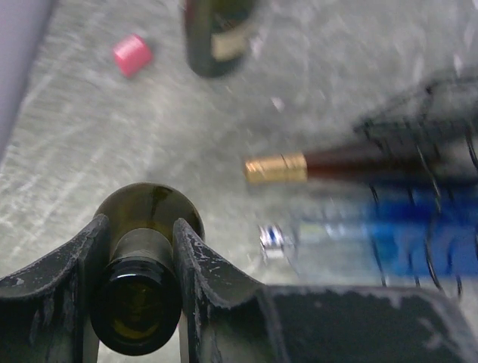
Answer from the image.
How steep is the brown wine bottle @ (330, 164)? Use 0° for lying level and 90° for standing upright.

7 degrees.

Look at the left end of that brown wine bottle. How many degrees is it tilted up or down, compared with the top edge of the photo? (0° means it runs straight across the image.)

6 degrees down.

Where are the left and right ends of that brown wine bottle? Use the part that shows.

(244, 173) and (439, 152)

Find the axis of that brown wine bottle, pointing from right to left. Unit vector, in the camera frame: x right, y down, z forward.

(-0.99, 0.10, 0.01)

